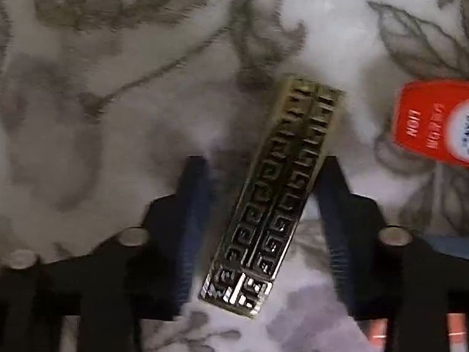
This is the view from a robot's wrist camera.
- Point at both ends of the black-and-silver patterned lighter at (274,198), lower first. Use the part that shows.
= (228,310) and (317,83)
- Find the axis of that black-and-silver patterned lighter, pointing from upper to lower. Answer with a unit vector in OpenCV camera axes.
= (-0.36, 0.93, 0.11)
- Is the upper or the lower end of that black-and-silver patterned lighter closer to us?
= The upper end.
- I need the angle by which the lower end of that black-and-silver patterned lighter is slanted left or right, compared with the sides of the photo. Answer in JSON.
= {"direction": "left", "degrees": 21}
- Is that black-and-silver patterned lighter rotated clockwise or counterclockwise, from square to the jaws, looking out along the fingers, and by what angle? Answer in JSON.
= {"direction": "clockwise", "degrees": 23}
